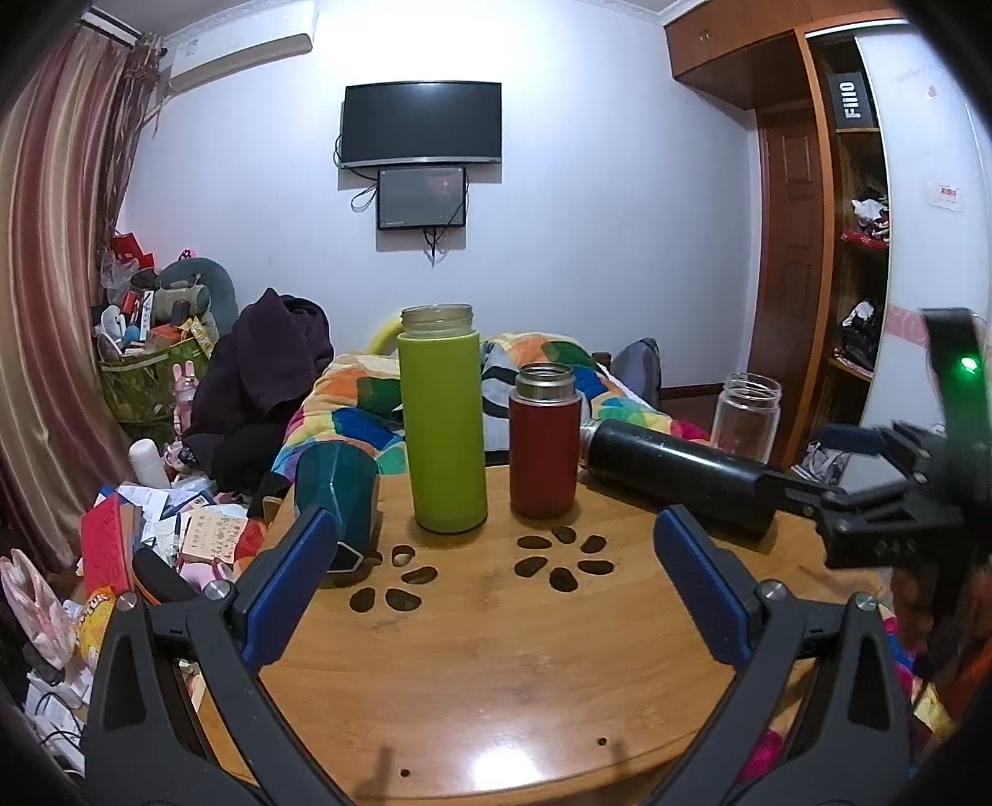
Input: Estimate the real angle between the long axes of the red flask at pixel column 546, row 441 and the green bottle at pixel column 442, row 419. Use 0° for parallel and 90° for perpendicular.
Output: 1°
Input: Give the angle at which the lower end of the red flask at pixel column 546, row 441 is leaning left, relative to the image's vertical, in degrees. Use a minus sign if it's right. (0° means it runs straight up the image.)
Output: 0
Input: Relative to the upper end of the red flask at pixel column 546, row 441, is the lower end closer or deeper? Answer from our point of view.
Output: deeper
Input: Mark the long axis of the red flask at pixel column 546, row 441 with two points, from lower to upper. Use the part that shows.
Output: column 545, row 518 and column 545, row 363
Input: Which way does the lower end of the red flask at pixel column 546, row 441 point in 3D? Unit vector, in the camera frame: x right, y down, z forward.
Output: (0.05, 0.95, 0.31)
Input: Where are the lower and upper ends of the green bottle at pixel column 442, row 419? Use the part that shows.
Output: column 454, row 533 and column 433, row 305
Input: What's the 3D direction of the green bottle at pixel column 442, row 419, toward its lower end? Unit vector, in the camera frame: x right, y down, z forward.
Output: (0.04, 0.95, 0.32)
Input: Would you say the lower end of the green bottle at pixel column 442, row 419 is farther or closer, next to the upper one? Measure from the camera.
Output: farther
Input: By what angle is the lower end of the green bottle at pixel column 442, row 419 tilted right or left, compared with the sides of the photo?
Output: right by 5°
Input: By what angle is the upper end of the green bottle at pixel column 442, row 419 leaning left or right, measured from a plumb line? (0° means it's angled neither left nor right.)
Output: left by 1°
